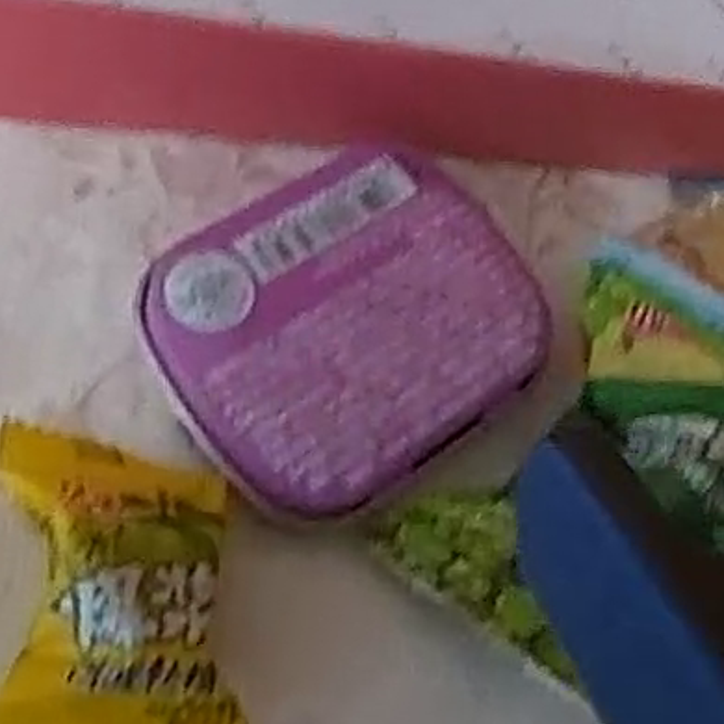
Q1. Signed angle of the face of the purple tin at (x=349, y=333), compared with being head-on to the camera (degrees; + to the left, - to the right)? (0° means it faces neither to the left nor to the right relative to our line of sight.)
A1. -19

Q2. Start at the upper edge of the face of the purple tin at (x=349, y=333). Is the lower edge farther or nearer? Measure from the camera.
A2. Nearer

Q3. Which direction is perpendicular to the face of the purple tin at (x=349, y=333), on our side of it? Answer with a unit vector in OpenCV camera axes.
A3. x=0.31, y=-0.40, z=-0.86

